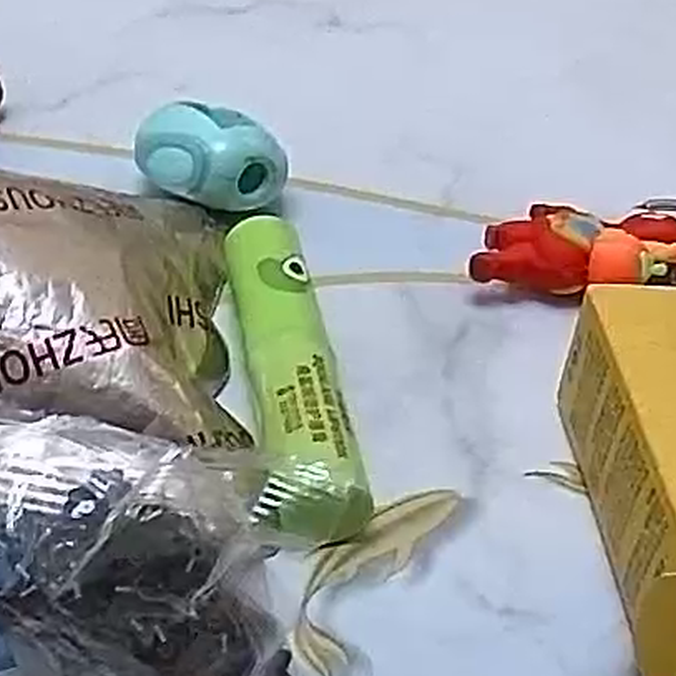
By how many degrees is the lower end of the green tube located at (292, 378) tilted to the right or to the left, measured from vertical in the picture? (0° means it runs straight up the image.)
13 degrees right
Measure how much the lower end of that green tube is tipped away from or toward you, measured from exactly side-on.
46 degrees toward
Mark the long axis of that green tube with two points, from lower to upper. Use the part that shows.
(330, 540) and (253, 216)
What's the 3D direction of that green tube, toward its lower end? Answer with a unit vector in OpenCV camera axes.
[0.18, 0.67, -0.72]
